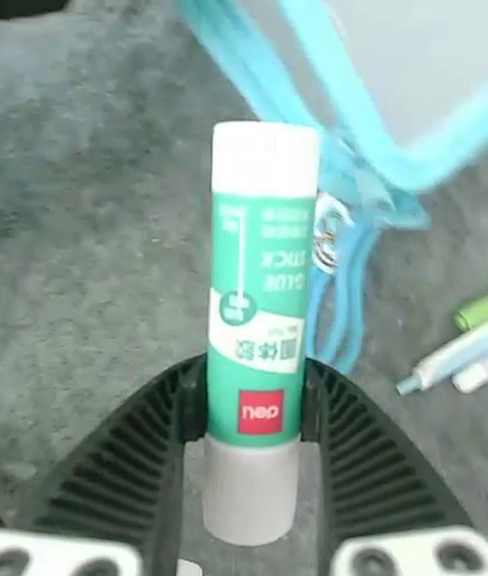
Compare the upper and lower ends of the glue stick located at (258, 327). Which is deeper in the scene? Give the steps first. Ends: lower (246, 545); upper (269, 122)
Axis, upper to lower (right, down, forward): [-0.05, 0.98, 0.20]
Result: lower
